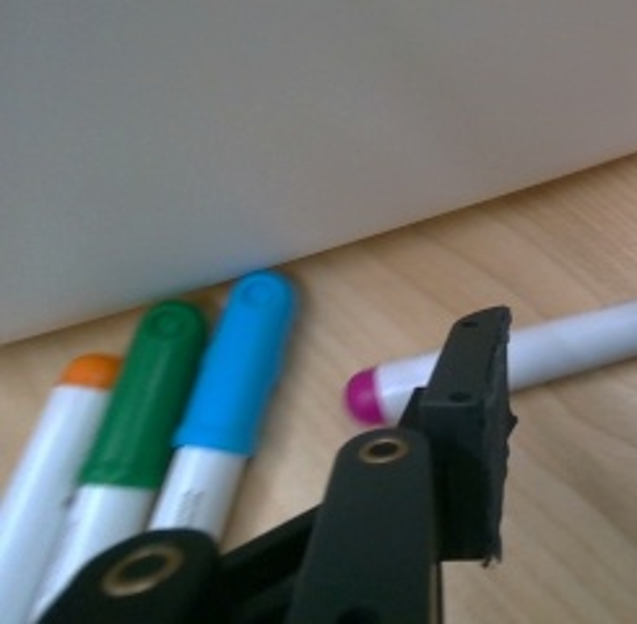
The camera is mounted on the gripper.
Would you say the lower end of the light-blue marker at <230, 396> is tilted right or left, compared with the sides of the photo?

Left

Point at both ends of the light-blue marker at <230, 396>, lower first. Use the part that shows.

<183, 532> and <272, 274>

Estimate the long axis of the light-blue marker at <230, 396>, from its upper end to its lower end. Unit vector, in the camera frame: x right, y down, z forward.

[-0.26, 0.93, -0.27]

